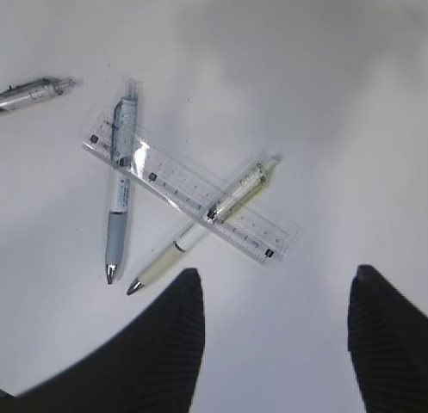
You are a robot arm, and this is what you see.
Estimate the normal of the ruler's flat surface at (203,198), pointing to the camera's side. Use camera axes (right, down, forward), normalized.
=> (-0.23, 0.12, -0.97)
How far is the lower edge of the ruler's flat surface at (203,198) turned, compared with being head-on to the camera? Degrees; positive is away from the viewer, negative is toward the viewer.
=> 6
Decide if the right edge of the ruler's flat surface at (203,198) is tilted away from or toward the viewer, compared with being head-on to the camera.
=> Toward
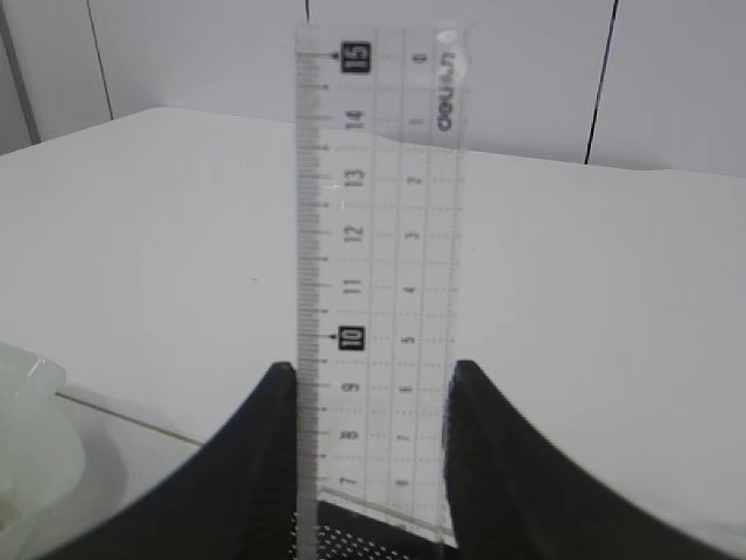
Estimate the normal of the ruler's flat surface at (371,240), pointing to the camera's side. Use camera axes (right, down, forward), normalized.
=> (0.01, 0.28, -0.96)
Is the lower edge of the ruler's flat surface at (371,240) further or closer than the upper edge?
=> Further
